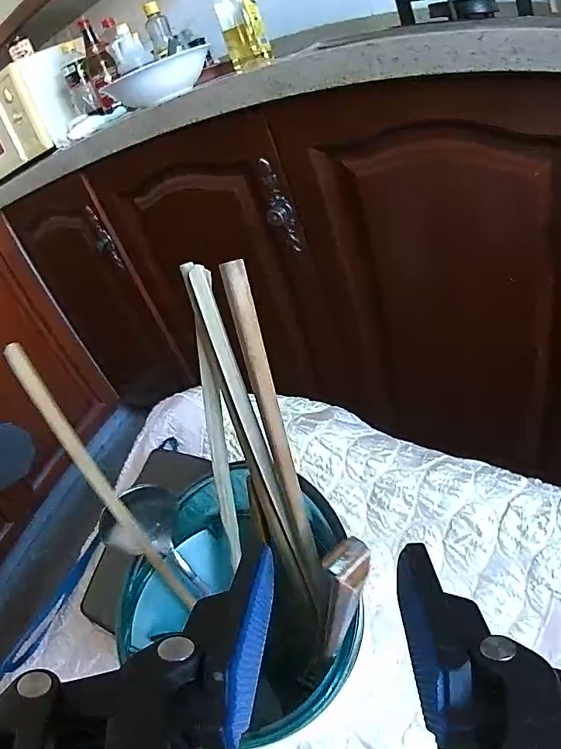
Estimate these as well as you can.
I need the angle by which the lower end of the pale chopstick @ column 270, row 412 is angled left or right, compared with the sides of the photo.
right by 15 deg
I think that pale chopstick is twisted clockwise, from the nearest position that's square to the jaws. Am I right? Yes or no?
no
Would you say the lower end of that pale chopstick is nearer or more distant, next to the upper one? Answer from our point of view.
more distant
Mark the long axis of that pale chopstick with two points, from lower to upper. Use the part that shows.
column 311, row 564 and column 231, row 260
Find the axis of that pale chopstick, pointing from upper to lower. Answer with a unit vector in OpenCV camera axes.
(0.23, 0.94, 0.27)
